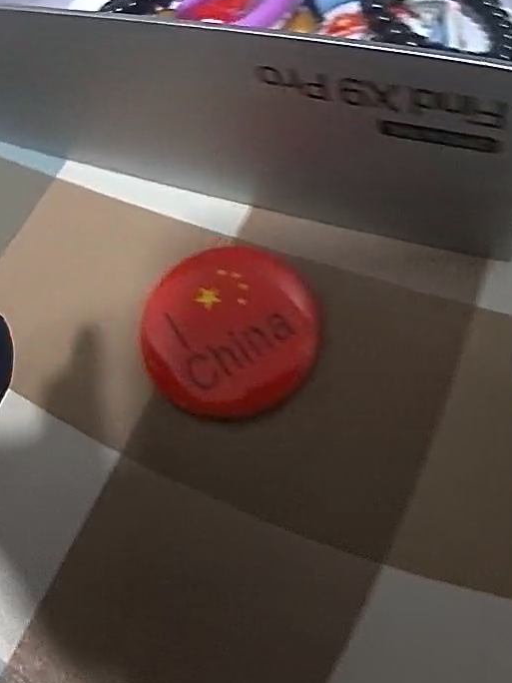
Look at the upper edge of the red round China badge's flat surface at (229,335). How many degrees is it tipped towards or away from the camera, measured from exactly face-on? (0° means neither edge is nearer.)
19 degrees away from the camera
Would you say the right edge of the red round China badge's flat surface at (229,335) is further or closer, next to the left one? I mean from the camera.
Closer
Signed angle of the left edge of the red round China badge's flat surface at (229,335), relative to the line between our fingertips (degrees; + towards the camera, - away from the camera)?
-10
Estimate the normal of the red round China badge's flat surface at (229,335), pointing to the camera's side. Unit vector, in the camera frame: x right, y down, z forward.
x=-0.19, y=-0.30, z=-0.94
